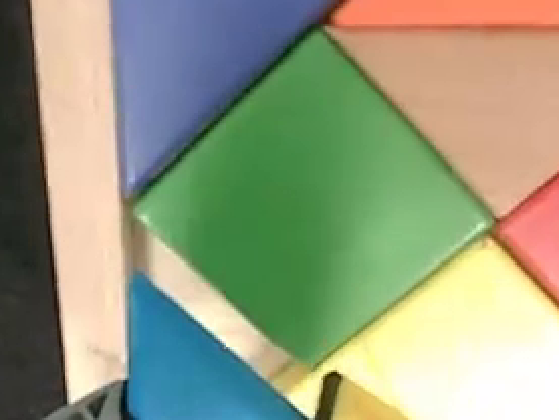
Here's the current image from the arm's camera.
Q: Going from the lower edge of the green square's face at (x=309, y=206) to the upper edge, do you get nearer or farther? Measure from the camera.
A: Nearer
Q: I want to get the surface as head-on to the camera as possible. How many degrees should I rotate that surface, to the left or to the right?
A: Turn it 2° right
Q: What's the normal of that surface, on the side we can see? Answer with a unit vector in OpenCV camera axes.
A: [-0.06, 0.35, -0.93]
